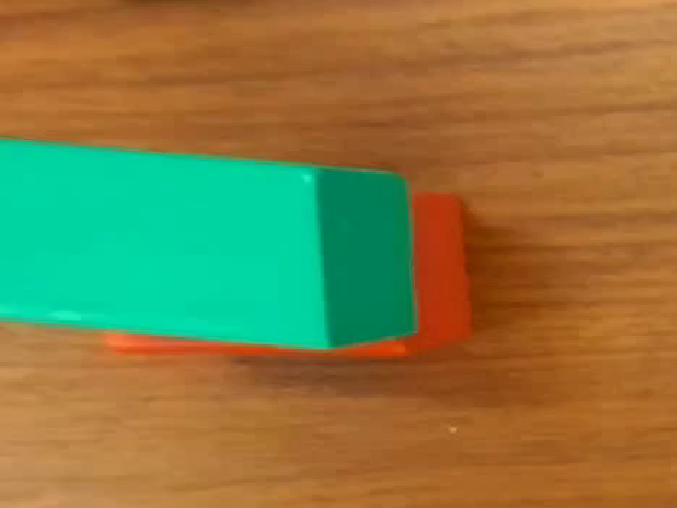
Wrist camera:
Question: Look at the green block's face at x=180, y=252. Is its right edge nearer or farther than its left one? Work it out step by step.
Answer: Normal (right, down, forward): [-0.54, 0.07, -0.84]
Result: nearer

